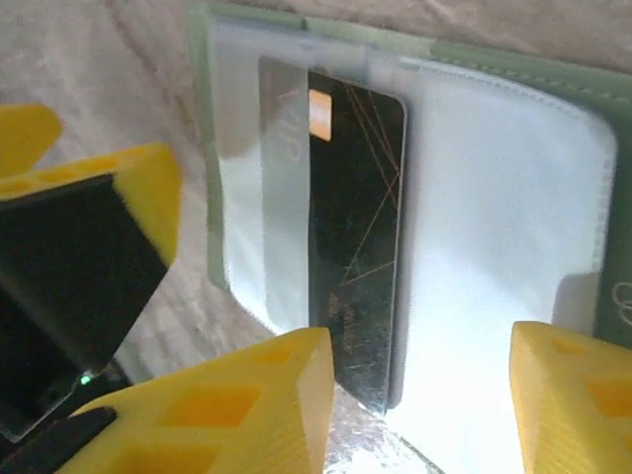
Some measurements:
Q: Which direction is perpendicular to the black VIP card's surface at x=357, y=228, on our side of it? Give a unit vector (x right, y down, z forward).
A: (-0.78, 0.29, -0.55)
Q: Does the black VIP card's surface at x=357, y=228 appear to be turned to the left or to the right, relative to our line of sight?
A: to the left
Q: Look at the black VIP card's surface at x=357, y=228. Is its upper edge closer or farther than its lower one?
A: closer
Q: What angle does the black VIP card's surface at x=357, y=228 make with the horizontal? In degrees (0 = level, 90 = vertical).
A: 2°
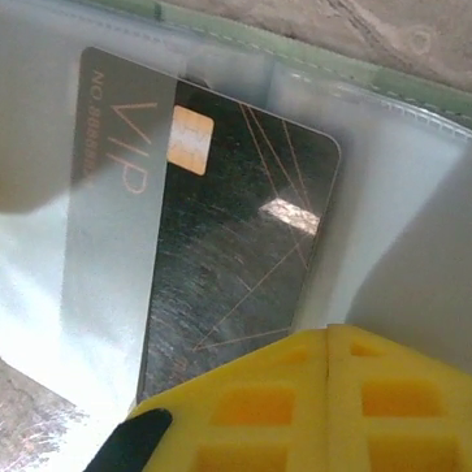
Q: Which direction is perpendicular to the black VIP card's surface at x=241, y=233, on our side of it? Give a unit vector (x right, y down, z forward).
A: (-0.52, 0.34, -0.78)
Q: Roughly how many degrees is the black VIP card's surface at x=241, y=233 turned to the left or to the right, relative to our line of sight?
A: to the left by 33°
